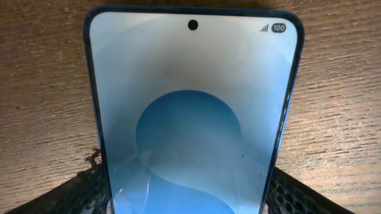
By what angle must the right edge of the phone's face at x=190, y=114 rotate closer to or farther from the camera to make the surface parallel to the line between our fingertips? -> 0°
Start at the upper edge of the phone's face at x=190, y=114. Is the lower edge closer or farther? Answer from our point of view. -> farther
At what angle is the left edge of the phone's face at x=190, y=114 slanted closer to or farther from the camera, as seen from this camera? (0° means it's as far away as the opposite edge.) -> 0°
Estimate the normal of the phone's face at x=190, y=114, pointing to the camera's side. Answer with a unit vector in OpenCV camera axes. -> (0.00, 0.34, -0.94)
